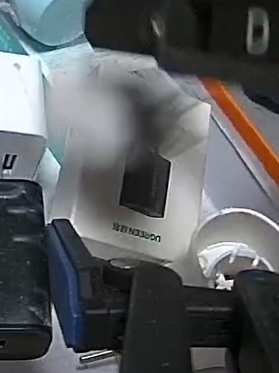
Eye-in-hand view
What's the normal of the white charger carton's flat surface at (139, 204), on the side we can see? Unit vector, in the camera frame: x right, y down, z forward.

[0.44, -0.19, -0.88]

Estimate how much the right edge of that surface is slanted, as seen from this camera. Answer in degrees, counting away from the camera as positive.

26

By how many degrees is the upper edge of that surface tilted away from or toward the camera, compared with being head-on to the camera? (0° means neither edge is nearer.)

Away by 10°.

